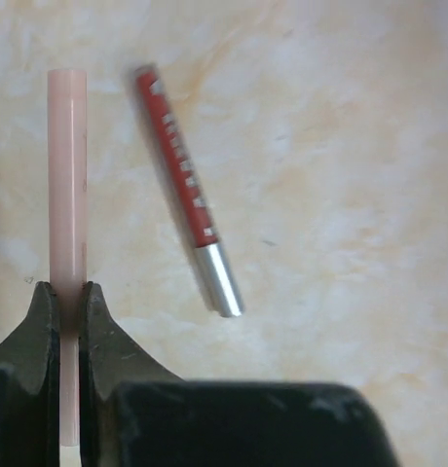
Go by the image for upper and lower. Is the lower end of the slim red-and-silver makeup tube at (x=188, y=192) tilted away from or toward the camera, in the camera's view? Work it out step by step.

Ends: lower (x=232, y=317); upper (x=144, y=66)
Axis, upper to lower (right, down, forward): [0.30, 0.92, 0.24]
Result: Away from the camera

